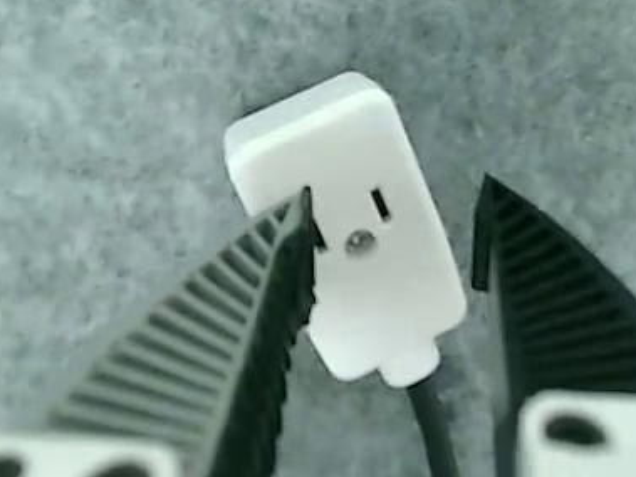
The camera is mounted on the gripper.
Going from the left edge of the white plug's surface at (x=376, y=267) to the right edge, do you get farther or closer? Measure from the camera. Farther
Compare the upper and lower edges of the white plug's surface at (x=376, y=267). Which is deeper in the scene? The lower edge
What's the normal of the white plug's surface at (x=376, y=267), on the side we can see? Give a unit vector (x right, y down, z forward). [0.10, 0.47, -0.88]
